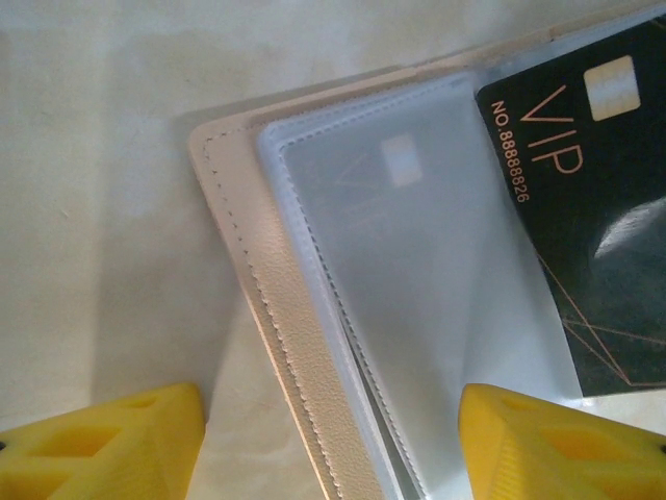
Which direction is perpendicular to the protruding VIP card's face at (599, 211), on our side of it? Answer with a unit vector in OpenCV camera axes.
x=-0.42, y=0.35, z=-0.84
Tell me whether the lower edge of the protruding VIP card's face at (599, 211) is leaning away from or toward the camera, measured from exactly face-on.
Away from the camera.
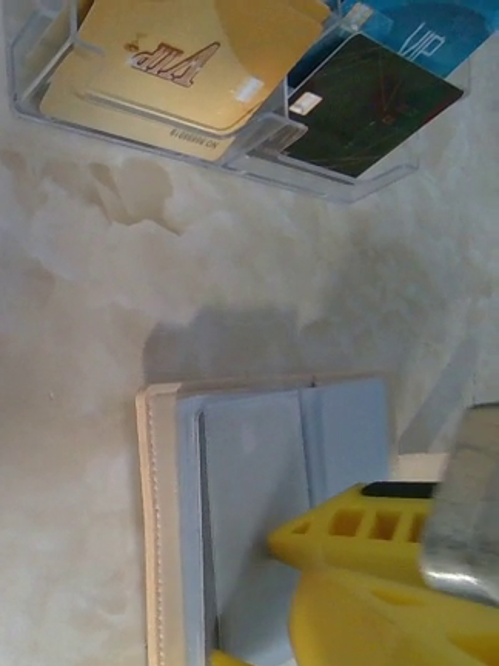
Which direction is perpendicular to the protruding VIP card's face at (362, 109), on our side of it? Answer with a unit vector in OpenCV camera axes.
x=0.43, y=0.83, z=-0.36
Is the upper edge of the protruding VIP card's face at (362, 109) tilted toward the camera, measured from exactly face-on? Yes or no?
Yes.
